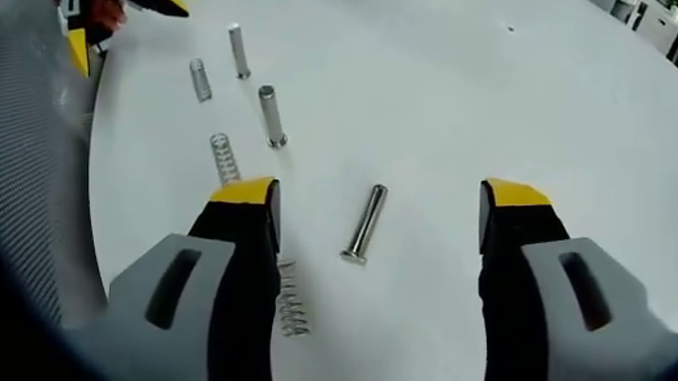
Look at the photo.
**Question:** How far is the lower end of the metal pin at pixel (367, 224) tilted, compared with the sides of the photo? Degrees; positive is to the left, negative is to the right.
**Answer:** 22

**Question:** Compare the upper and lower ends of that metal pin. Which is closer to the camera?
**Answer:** The lower end.

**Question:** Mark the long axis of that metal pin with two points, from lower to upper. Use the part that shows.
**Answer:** (351, 261) and (382, 185)

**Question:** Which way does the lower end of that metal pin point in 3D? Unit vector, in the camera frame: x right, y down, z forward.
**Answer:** (-0.39, 0.84, -0.37)

